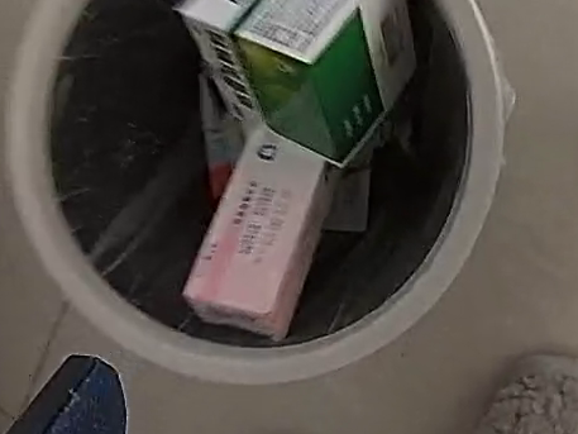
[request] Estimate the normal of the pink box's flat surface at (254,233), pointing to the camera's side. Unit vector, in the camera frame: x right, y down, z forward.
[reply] x=-0.24, y=-0.45, z=-0.86
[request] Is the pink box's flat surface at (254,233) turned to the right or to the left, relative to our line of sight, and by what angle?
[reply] 18 degrees to the left
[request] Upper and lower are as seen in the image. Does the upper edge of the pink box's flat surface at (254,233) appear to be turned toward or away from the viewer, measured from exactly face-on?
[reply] away from the viewer
